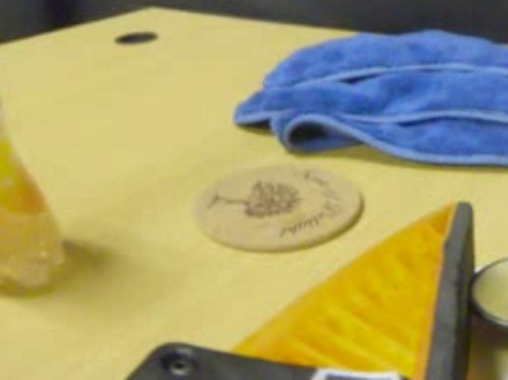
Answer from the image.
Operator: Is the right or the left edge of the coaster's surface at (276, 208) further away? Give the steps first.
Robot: Normal (right, down, forward): (-0.18, -0.84, -0.51)
Result: Left.
